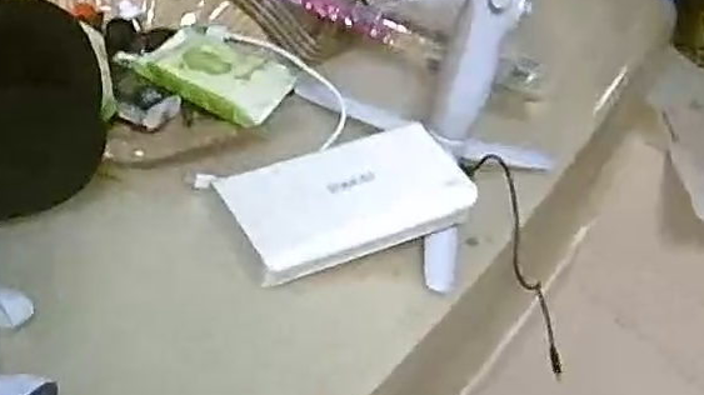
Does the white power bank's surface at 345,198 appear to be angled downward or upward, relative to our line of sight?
Up.
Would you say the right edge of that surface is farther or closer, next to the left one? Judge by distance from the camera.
Farther.
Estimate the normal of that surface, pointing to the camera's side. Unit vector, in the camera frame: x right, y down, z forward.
[0.19, -0.71, -0.68]
